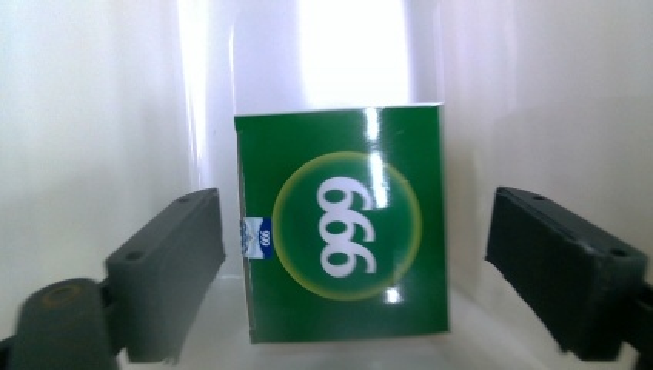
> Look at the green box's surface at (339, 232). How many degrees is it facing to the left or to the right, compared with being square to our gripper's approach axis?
left by 2°
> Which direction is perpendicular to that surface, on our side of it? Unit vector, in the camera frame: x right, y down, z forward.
x=-0.02, y=0.04, z=-1.00
